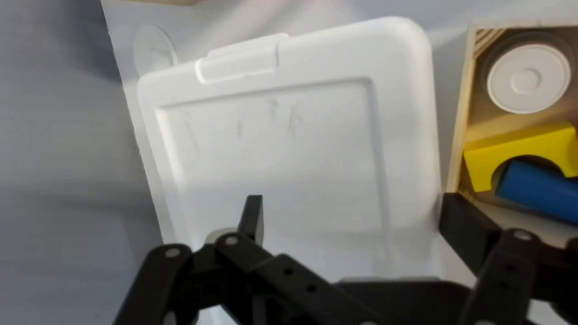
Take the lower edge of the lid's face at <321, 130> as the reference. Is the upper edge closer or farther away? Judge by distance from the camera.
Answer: Closer.
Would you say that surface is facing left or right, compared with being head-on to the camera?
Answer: Left.
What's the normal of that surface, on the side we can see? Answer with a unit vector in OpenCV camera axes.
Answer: [-0.44, 0.34, -0.83]
